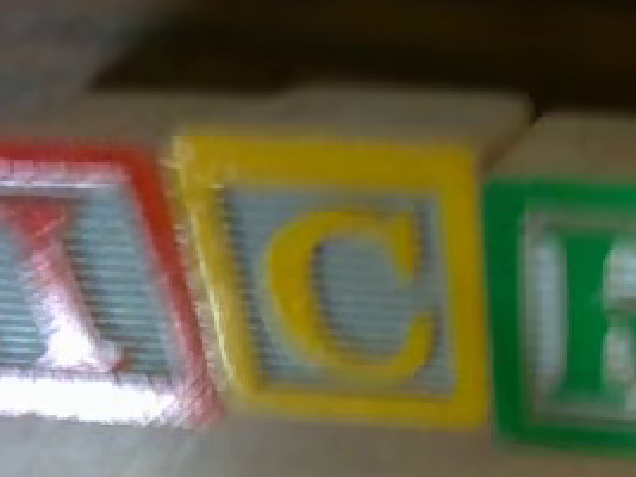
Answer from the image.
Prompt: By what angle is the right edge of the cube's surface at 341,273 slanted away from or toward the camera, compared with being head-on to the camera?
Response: 24° toward

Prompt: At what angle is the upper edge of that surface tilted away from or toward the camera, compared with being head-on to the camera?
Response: 22° toward

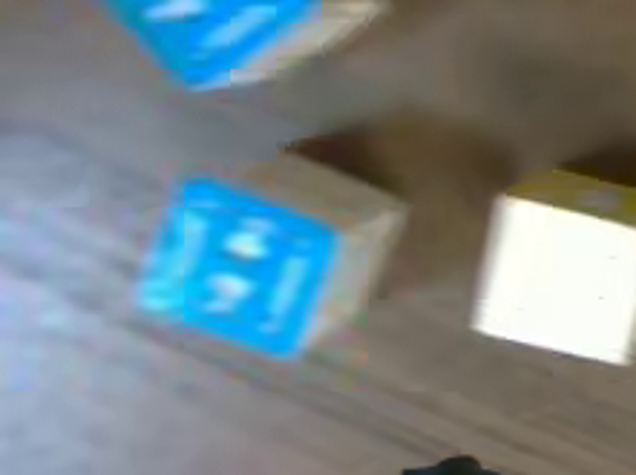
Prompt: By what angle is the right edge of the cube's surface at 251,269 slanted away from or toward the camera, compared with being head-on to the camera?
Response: 30° toward

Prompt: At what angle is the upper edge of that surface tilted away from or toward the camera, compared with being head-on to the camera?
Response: 17° toward

